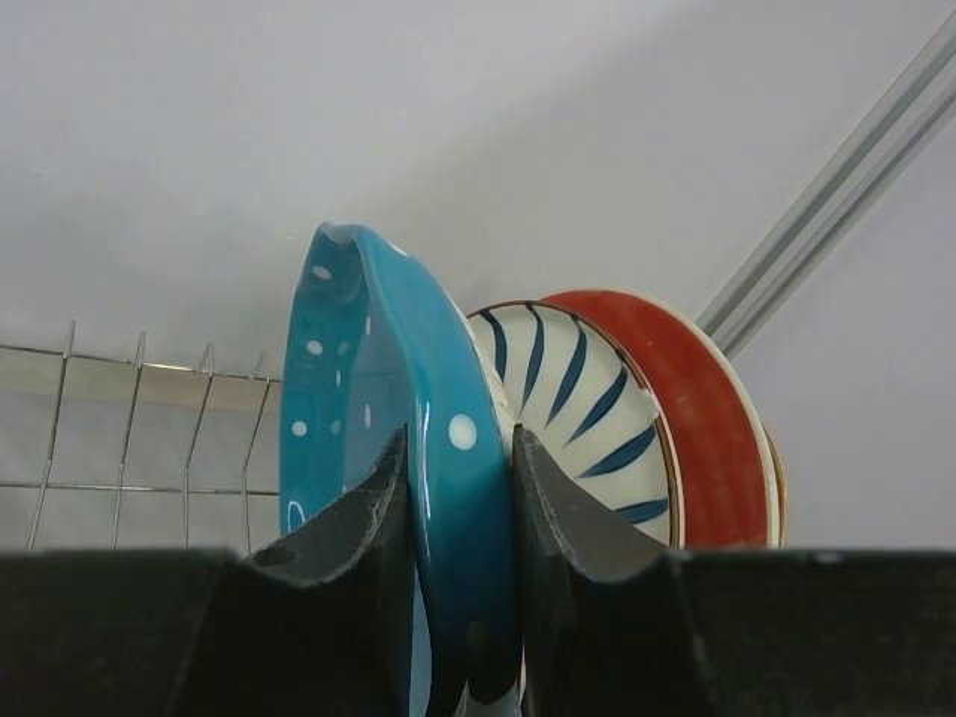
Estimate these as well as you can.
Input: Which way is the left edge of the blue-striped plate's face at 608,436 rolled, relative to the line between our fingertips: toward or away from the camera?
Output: away
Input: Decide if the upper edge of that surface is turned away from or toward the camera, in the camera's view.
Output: away
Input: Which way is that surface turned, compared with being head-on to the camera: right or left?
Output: left
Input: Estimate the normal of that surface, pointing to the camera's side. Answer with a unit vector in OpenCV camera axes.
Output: x=-0.75, y=-0.32, z=-0.58
